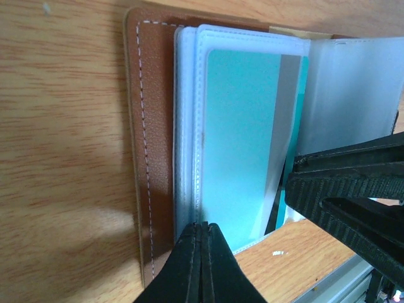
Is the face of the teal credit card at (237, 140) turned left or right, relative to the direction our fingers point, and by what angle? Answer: 33° right
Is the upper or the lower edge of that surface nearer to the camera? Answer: upper
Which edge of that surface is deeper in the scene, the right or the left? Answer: right
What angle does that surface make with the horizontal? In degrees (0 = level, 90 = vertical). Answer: 3°
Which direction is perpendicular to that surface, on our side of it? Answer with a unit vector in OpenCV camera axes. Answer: (0.54, 0.29, -0.79)
